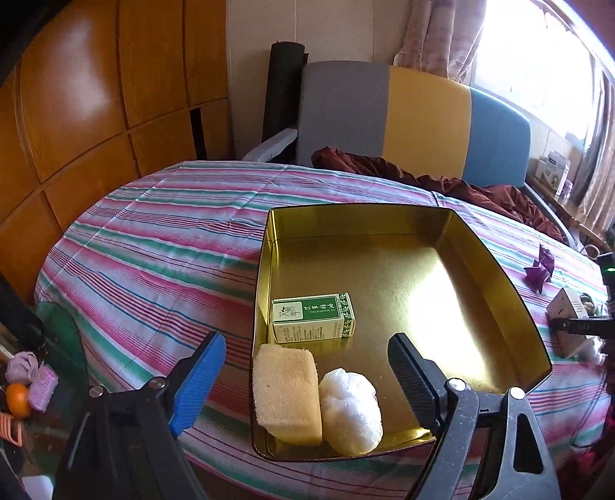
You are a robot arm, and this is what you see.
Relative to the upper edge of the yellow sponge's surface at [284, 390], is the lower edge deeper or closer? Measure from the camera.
Closer

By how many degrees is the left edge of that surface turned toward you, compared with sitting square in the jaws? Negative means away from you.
4

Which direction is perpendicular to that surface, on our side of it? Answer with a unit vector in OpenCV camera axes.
(0.09, -0.81, -0.58)

